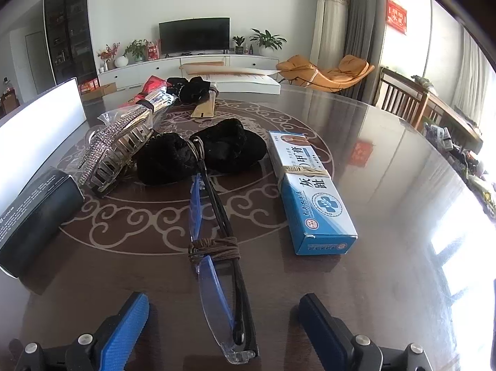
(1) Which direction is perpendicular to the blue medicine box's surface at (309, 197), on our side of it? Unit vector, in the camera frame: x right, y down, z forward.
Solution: (0.09, -0.78, -0.62)
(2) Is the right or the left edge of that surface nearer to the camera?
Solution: the left edge
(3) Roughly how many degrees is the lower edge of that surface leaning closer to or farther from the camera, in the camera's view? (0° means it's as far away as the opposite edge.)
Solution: 51 deg closer to the camera
